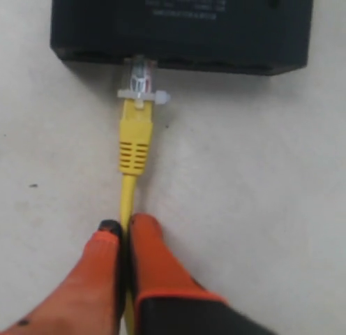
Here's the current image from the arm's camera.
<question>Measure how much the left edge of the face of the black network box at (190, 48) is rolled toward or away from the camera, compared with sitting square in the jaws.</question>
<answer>toward the camera by 5 deg</answer>
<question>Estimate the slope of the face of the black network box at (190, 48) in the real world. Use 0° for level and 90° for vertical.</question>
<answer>4 deg</answer>
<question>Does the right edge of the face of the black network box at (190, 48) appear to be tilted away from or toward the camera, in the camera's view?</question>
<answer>away from the camera</answer>
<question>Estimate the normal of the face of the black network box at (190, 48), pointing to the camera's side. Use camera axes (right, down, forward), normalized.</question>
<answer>x=0.25, y=0.17, z=-0.95</answer>
